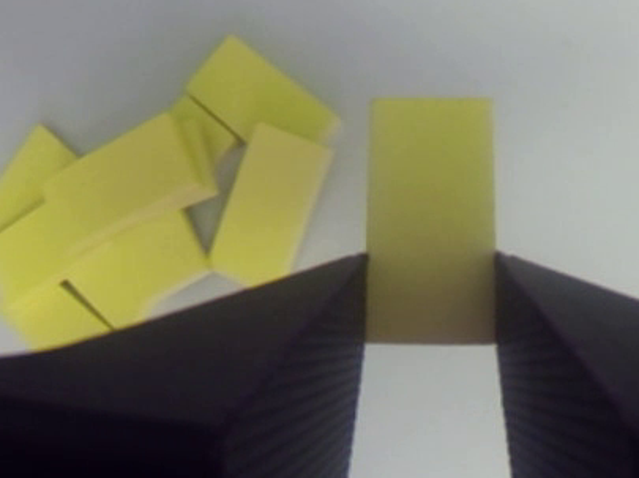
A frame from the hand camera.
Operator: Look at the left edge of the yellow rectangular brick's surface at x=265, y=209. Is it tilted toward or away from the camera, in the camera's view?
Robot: Away.
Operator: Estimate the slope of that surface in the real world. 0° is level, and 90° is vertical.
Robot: 10°.
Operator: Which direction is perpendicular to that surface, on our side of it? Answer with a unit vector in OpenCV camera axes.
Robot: (-0.14, 0.04, -0.99)
